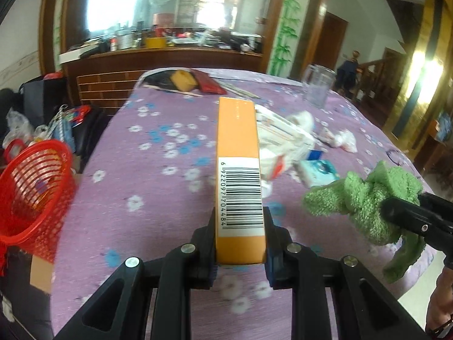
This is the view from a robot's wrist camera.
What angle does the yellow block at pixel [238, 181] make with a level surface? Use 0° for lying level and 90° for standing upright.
21 degrees
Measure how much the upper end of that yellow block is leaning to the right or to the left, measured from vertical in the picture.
1 degree to the left
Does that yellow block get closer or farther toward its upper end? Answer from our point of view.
farther
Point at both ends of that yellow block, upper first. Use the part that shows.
[237, 97] and [240, 264]
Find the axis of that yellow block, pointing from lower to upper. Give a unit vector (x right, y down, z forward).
[0.01, -0.90, 0.43]
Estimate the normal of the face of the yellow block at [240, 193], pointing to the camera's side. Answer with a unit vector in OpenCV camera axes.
[0.01, -0.43, -0.90]
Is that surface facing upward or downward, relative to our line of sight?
upward
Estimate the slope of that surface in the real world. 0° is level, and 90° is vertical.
22 degrees
